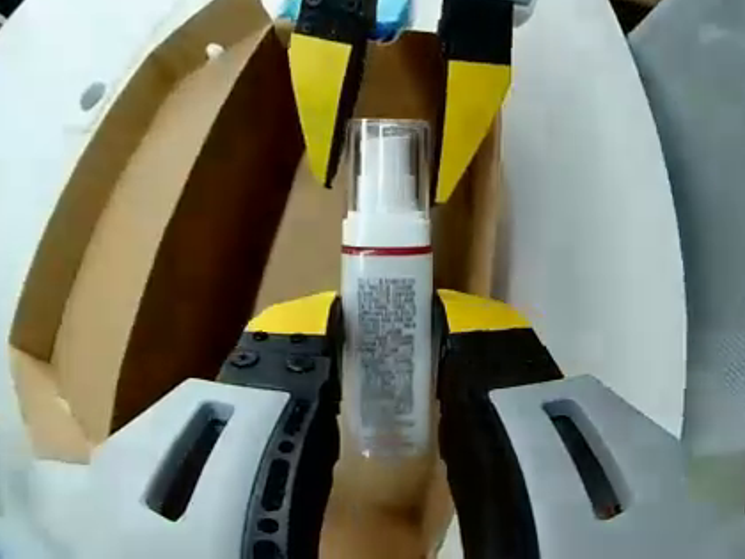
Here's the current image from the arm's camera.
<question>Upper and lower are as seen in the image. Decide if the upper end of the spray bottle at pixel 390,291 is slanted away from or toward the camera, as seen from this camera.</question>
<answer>toward the camera</answer>
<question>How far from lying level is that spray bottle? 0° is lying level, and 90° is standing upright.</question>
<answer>20°</answer>
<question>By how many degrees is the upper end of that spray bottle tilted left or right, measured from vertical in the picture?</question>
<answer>0°</answer>
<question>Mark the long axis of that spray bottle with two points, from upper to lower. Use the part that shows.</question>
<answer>390,119 and 389,458</answer>
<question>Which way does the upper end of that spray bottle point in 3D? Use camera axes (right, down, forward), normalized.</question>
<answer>[0.00, -0.99, -0.14]</answer>
